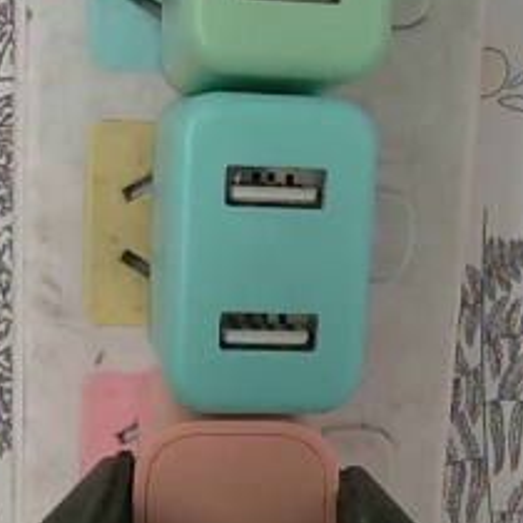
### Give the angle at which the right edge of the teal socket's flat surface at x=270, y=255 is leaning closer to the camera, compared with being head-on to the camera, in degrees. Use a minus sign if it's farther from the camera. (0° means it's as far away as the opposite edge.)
-8

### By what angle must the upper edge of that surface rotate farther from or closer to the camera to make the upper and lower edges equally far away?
Turn it farther from the camera by 6°.

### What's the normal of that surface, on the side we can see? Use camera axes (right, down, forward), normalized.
[0.14, 0.12, -0.98]

